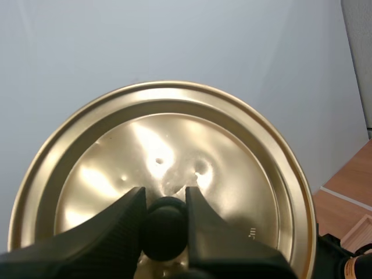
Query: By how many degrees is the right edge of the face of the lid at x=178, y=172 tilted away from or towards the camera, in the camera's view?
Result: towards the camera by 2 deg
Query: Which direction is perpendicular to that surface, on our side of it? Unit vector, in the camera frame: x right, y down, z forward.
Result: [-0.01, -0.12, -0.99]
